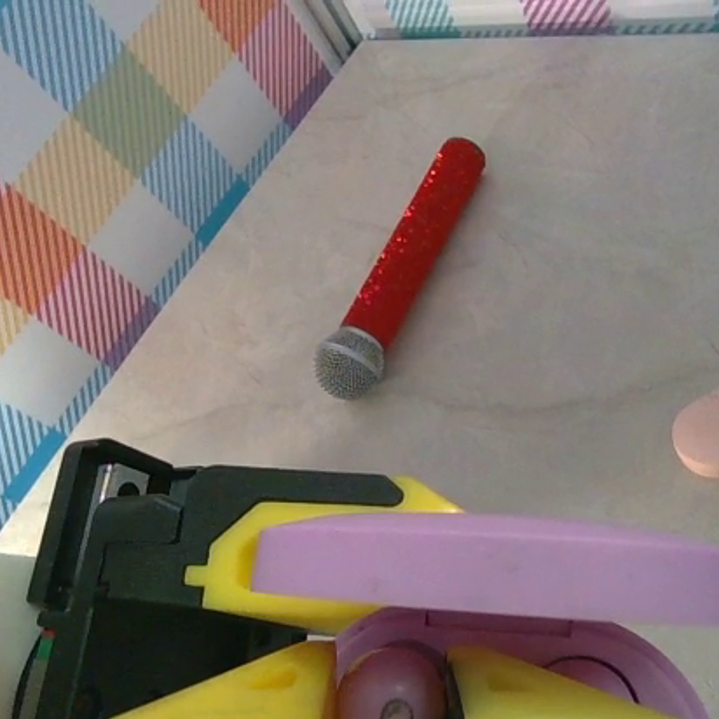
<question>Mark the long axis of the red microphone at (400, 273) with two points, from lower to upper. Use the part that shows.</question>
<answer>(333, 396) and (471, 142)</answer>
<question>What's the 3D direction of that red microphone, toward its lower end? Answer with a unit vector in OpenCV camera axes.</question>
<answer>[-0.44, 0.82, -0.36]</answer>
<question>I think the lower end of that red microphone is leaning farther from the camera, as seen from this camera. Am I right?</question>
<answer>no</answer>
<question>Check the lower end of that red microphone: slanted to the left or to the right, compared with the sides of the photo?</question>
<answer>left</answer>
